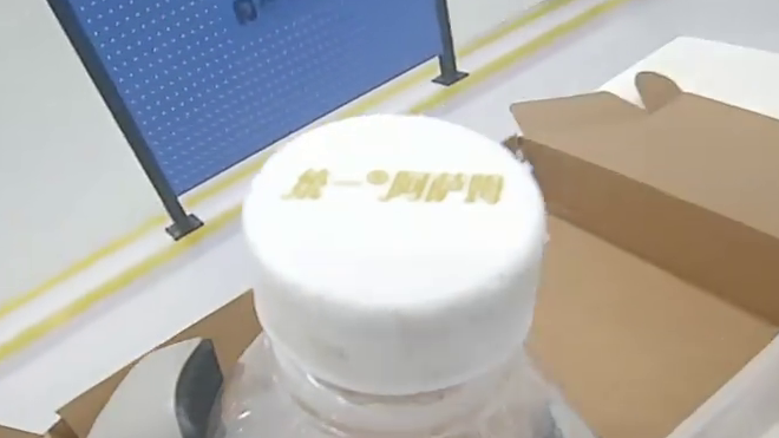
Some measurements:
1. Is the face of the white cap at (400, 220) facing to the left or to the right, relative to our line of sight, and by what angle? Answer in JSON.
{"direction": "none", "degrees": 0}
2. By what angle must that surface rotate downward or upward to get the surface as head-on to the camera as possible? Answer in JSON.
{"turn": "down", "degrees": 48}
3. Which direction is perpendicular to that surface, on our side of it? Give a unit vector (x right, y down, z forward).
(-0.02, -0.74, -0.67)
